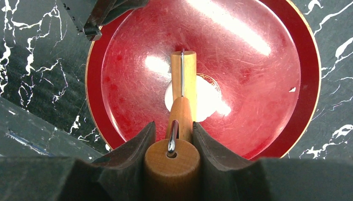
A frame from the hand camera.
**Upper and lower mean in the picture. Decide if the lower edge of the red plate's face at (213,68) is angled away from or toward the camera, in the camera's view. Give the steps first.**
Normal (right, down, forward): x=-0.08, y=0.37, z=-0.92
Result: Away from the camera.

